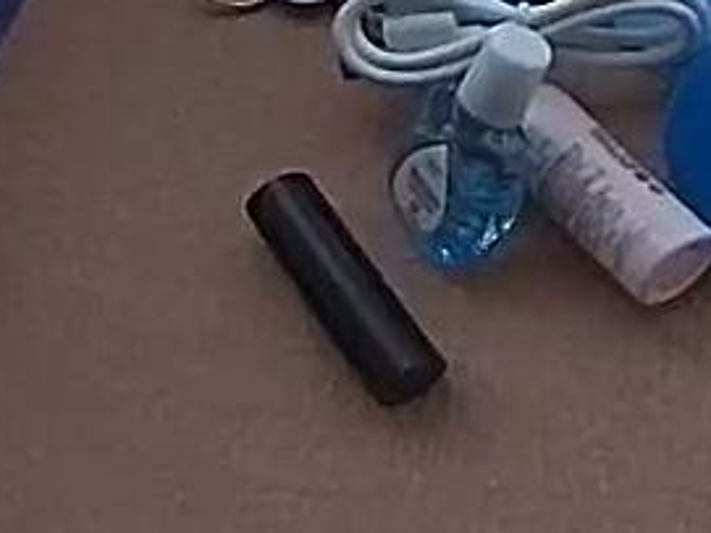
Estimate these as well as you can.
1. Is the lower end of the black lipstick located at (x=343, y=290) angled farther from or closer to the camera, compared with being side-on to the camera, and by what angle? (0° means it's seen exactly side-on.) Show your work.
Ends: lower (x=423, y=399); upper (x=266, y=178)
Axis, upper to lower (right, down, forward): [0.51, 0.78, -0.36]
Result: closer by 21 deg
